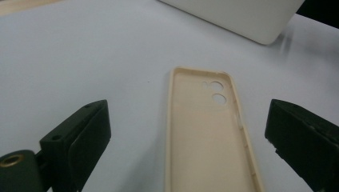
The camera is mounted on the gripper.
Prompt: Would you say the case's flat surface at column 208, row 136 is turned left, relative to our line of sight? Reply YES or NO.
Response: NO

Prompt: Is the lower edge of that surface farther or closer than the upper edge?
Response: closer

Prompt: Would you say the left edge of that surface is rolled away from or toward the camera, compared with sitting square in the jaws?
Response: toward

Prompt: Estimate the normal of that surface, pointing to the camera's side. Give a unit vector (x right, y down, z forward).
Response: (0.14, -0.63, -0.76)

